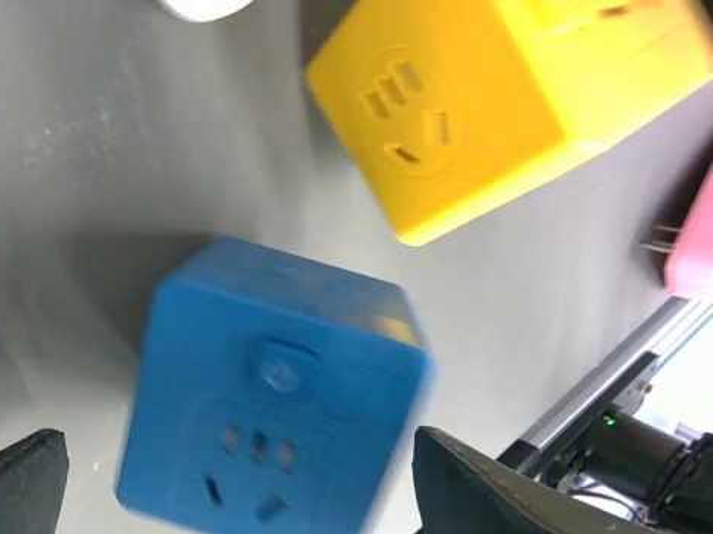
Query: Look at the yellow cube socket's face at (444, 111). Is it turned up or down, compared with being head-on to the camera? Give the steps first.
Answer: Normal (right, down, forward): x=-0.67, y=0.39, z=-0.63
Result: Down
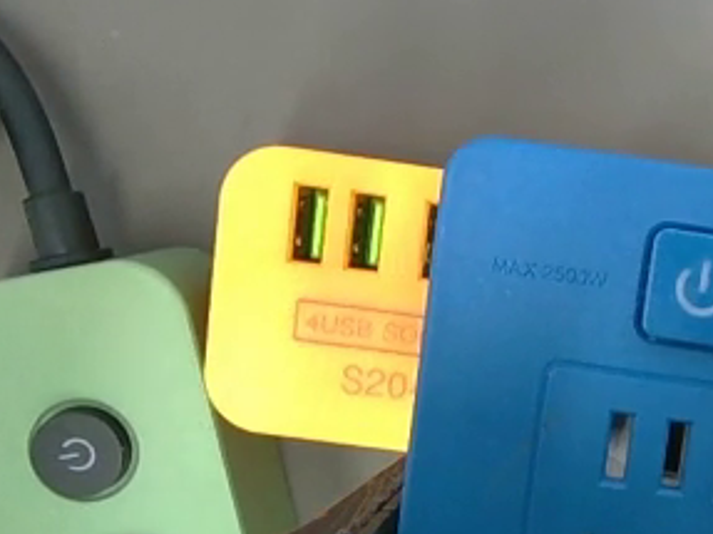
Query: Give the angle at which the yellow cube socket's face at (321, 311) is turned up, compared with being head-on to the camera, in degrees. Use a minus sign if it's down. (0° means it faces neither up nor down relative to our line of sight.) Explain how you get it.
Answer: Normal (right, down, forward): x=-0.21, y=0.03, z=-0.98
Result: -4
